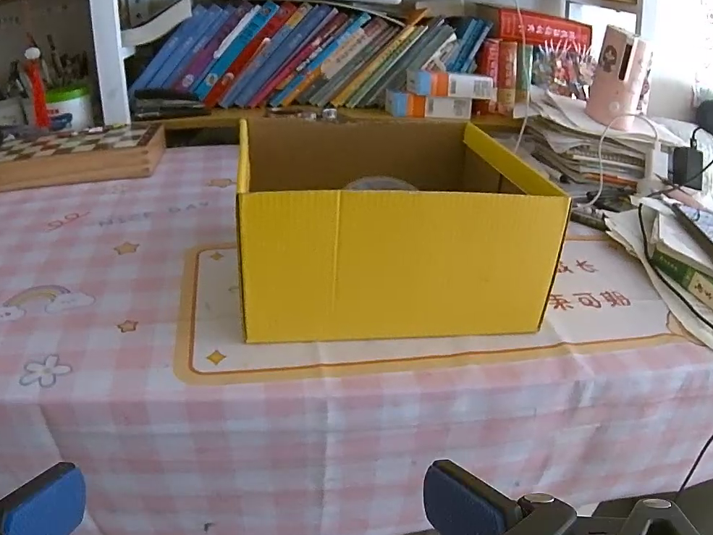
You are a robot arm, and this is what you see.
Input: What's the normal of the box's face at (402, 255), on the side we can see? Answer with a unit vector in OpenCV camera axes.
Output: [0.16, 0.49, -0.86]
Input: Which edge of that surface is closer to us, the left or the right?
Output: The left edge.
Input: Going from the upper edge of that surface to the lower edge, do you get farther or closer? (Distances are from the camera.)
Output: Farther.
